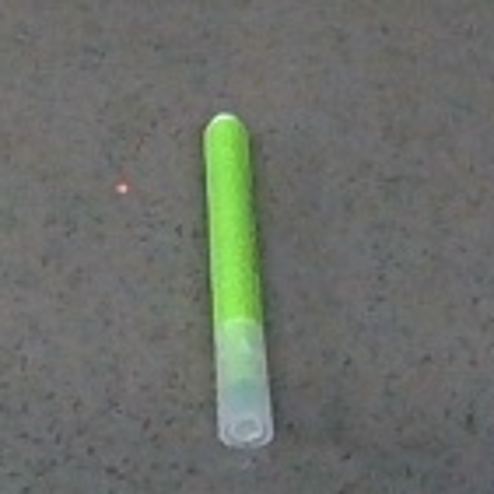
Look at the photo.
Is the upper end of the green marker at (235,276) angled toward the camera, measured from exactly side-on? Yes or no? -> No
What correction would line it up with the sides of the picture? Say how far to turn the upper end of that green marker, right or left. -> Turn it 4 degrees right
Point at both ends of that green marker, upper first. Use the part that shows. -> (224,113) and (246,447)
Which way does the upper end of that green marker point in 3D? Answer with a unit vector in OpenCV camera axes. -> (-0.05, -0.73, 0.68)
